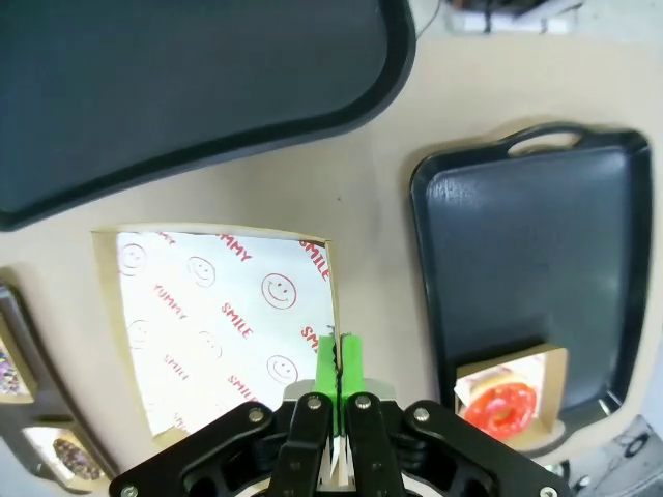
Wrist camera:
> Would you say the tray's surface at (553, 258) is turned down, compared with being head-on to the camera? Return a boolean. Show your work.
Normal (right, down, forward): (0.00, 0.28, -0.96)
Result: True
